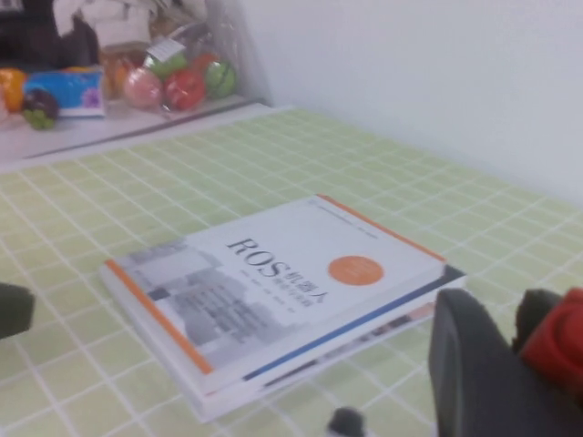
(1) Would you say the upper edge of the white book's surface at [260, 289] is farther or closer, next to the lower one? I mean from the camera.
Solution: farther
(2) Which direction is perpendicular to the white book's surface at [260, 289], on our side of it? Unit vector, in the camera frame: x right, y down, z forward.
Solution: (0.03, -0.89, -0.46)
